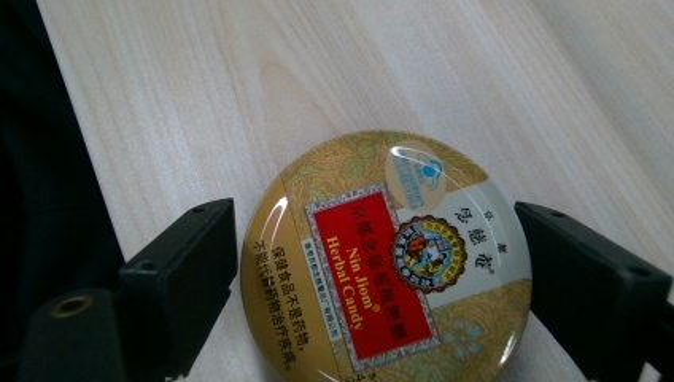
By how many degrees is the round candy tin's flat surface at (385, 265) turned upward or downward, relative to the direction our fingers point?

Up by 29 deg

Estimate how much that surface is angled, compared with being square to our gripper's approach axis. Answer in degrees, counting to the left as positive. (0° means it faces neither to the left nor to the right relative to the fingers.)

4

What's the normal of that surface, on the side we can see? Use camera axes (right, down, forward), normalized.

x=-0.05, y=-0.19, z=-0.98

